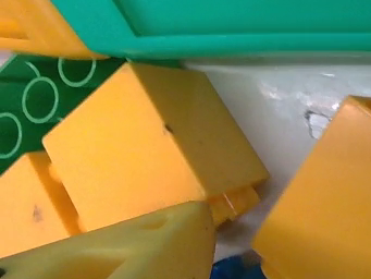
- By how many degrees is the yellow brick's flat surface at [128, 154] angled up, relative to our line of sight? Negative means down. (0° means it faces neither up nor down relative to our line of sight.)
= -4
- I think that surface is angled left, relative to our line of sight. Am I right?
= yes
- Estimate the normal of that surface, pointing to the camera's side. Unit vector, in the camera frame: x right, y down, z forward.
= x=-0.57, y=0.04, z=-0.82
